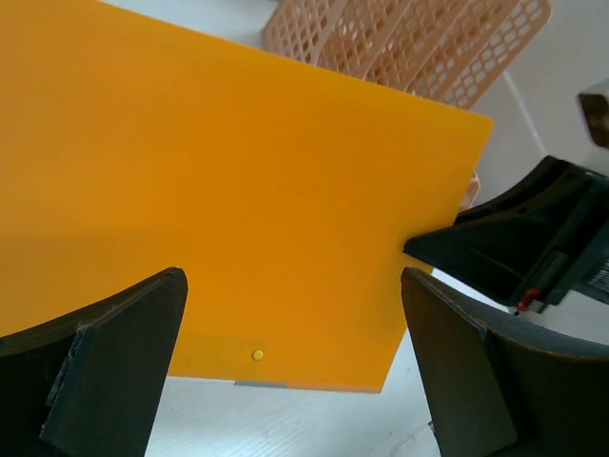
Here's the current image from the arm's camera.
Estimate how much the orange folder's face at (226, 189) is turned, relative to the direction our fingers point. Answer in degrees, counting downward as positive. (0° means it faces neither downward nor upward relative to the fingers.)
-31
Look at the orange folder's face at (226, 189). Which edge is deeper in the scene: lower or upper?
Lower
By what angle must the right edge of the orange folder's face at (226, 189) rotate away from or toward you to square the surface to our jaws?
Turn it 12° toward me
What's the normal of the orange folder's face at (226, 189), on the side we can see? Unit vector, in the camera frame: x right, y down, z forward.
[0.19, 0.31, -0.93]
